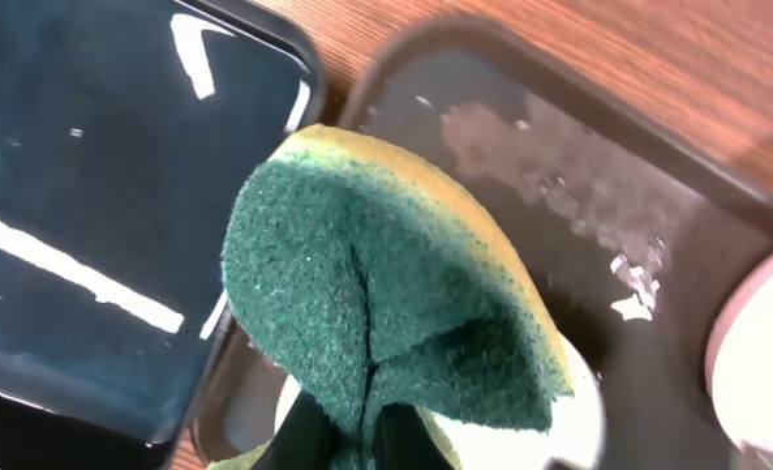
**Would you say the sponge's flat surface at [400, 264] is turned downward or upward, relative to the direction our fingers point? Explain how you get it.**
Normal (right, down, forward): x=0.02, y=0.03, z=-1.00
Fingers: x=-0.06, y=-0.44, z=0.90
Result: Up

